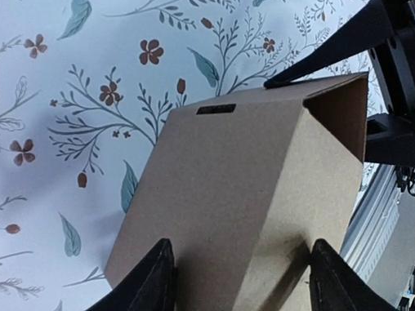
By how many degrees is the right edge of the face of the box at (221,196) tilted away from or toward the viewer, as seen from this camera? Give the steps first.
Normal (right, down, forward): x=-0.74, y=-0.40, z=-0.54
Result: Toward the viewer by 49°
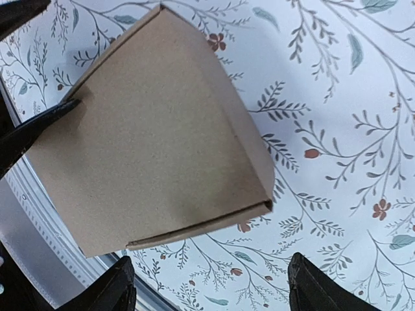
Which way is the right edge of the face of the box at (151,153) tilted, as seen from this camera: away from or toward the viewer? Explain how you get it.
Normal (right, down, forward): x=-0.27, y=0.27, z=-0.93
Result: Toward the viewer
